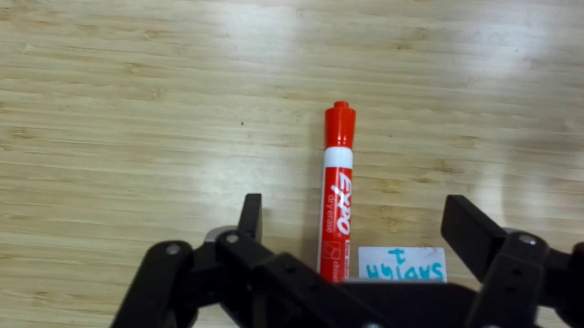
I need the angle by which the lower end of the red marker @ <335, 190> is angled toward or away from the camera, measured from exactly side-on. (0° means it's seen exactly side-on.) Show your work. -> Ends: lower <332, 282>; upper <338, 101>
Axis, upper to lower (right, down, forward): (-0.06, 0.98, -0.20)
Result: Toward by 8°.
